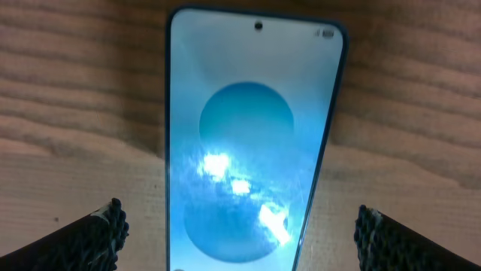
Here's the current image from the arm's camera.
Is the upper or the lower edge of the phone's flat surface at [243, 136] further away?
Lower

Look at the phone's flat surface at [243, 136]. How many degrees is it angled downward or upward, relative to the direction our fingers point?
Up by 6°

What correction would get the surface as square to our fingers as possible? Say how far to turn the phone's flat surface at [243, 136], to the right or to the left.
0°

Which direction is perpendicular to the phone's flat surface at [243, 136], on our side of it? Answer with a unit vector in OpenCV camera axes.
[-0.01, 0.34, -0.94]

